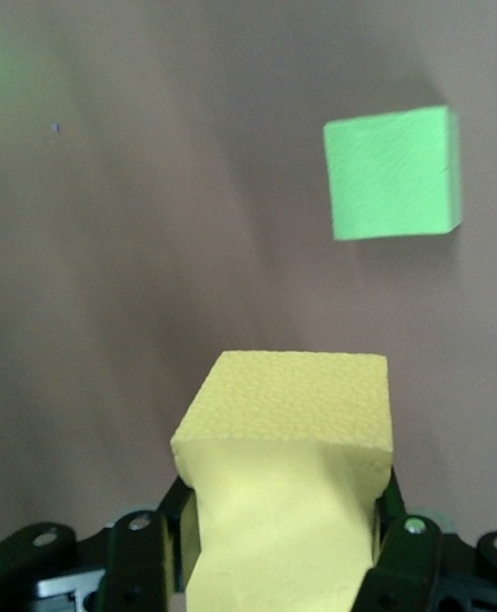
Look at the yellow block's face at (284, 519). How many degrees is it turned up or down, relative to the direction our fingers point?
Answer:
Down by 12°
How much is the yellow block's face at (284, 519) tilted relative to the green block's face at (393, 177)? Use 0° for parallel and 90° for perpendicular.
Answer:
17°
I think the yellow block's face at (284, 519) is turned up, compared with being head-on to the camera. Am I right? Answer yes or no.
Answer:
No
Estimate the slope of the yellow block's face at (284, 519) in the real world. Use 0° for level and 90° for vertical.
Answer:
17°
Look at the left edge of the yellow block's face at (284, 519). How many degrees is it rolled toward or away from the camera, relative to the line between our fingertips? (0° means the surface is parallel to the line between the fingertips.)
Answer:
Away from the camera by 2°
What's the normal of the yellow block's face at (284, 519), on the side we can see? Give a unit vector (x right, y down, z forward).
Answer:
[-0.18, 0.28, -0.94]
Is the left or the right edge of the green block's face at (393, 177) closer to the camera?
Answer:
The right edge
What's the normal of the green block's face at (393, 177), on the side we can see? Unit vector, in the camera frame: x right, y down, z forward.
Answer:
[-0.46, 0.28, -0.84]
